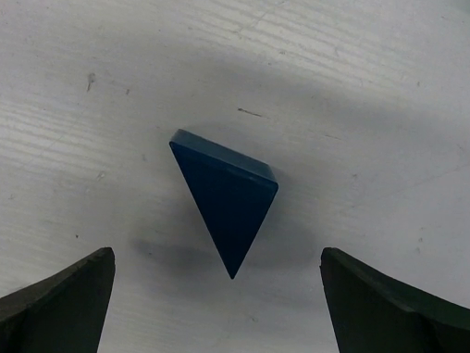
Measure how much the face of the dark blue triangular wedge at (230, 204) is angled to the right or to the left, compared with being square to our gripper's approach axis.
0°.
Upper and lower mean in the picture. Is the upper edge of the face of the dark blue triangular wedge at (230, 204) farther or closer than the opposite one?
Closer.
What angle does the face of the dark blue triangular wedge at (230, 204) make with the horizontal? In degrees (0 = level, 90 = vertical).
4°.
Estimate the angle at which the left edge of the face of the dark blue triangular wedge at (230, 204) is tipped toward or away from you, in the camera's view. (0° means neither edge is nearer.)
Toward me by 1°.
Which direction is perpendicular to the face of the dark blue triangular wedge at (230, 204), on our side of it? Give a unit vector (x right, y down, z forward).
x=0.02, y=0.31, z=-0.95
